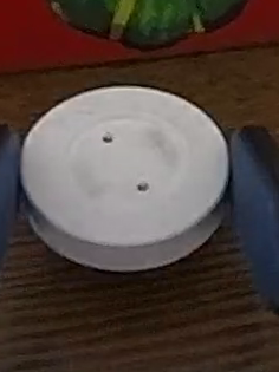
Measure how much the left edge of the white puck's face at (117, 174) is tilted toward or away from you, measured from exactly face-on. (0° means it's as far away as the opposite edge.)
3° away

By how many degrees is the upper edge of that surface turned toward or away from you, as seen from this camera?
38° away

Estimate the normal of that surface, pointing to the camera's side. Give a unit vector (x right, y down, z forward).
[-0.03, -0.61, -0.80]

